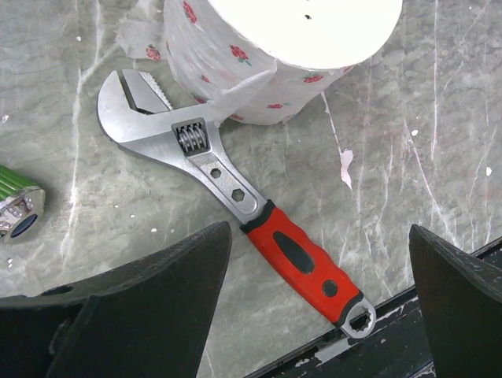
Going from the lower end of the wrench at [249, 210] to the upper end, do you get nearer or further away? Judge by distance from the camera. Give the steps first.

Ends: upper [112, 72]; lower [370, 332]
Axis, lower to upper (right, down, forward): x=-0.68, y=-0.72, z=-0.09
Result: Nearer.

